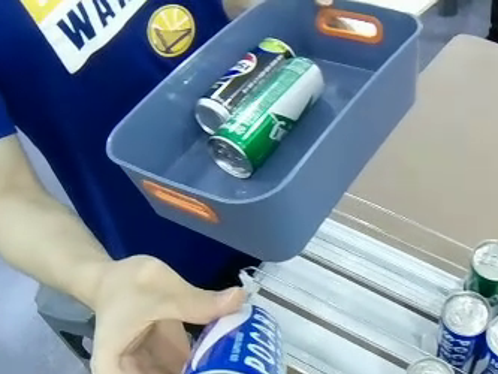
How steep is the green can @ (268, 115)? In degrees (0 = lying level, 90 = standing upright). 1°
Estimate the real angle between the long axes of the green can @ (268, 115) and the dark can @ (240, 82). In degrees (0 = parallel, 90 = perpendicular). 3°
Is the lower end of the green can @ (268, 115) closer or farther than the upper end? Closer
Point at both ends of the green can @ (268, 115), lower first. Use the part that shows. (221, 167) and (317, 65)
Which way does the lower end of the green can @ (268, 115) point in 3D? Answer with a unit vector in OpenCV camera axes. (-0.57, 0.70, -0.42)
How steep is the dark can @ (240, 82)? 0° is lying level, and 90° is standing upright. 3°
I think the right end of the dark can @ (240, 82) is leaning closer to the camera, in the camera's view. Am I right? Nope
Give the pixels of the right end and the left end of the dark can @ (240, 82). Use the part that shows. (283, 41) and (198, 124)
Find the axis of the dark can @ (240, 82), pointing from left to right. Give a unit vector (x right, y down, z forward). (0.55, -0.69, 0.46)
